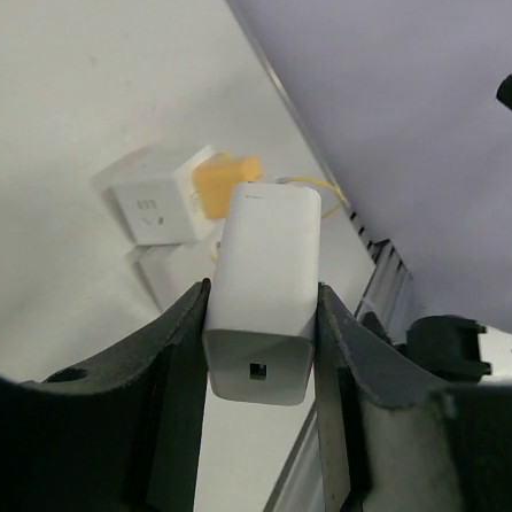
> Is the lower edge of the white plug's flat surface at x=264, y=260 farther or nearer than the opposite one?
nearer
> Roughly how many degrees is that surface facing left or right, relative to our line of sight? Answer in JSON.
{"direction": "right", "degrees": 2}
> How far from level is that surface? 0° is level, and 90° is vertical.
48°
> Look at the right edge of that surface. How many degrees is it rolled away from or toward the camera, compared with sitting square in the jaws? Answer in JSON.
{"direction": "away", "degrees": 3}
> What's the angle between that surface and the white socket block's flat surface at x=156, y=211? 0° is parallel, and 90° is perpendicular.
72°
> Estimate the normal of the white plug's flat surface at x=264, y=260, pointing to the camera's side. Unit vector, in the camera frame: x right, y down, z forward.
[0.01, -0.56, -0.83]
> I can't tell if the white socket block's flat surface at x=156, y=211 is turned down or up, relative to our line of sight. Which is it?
down
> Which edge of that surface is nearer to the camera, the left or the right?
right
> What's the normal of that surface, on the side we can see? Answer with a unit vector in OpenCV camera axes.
[-0.39, 0.53, -0.75]
